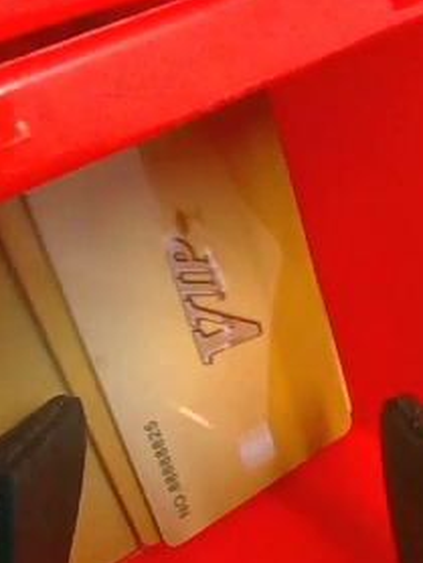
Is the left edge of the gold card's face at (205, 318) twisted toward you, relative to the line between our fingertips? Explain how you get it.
Normal (right, down, forward): [0.49, 0.19, -0.85]
Line between the fingertips: [1.00, -0.01, -0.04]
Result: Yep.
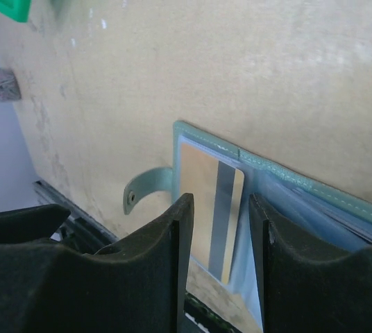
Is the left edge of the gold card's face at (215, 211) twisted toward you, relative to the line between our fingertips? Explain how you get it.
Normal (right, down, forward): [-0.77, 0.29, -0.57]
Line between the fingertips: [0.99, -0.01, -0.14]
Result: Nope.
